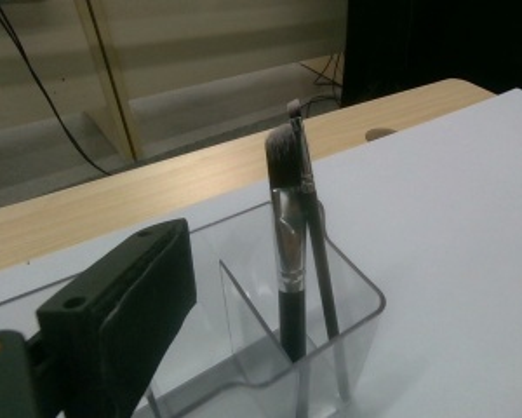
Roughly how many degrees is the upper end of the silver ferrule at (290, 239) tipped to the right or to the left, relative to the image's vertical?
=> 3 deg left
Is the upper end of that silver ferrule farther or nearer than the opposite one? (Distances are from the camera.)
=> Nearer
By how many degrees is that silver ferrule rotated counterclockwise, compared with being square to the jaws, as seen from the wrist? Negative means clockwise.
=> 2
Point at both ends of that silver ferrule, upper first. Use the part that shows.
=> (287, 188) and (293, 292)
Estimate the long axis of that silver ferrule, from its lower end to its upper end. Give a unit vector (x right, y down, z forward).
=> (-0.07, -0.98, -0.17)
